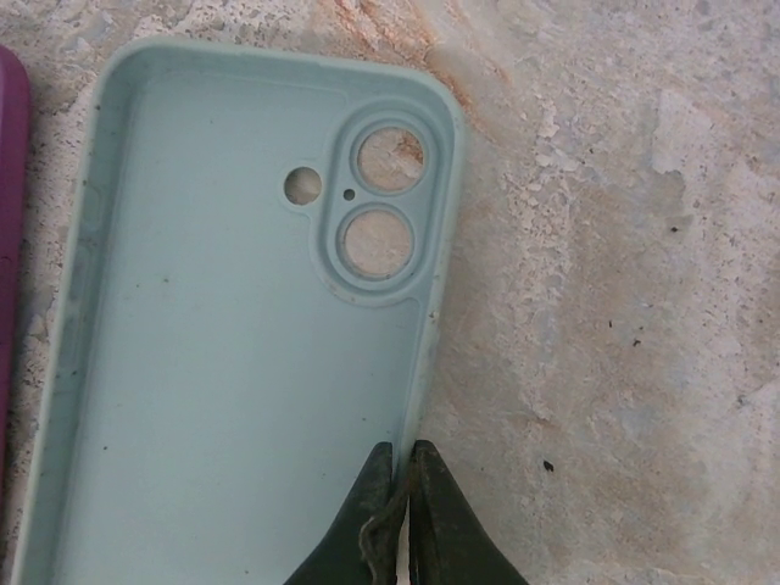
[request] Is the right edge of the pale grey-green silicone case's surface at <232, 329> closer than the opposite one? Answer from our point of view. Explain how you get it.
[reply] Normal (right, down, forward): (-0.08, -0.02, -1.00)
Result: yes
